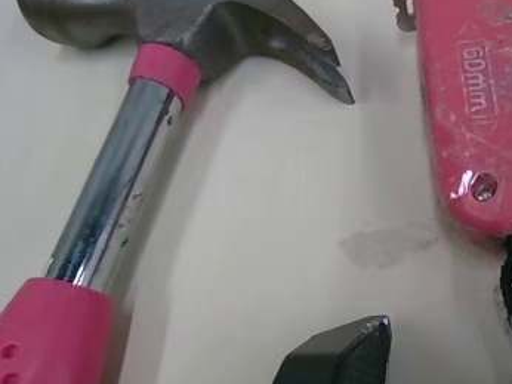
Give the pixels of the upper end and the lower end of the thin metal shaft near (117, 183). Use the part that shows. (158, 84) and (76, 285)
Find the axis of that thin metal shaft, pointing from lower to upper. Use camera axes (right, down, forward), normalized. x=0.29, y=-0.89, z=0.36
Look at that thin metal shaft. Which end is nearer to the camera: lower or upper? Lower
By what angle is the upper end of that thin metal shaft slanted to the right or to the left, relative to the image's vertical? 22 degrees right
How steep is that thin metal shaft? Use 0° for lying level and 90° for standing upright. 5 degrees
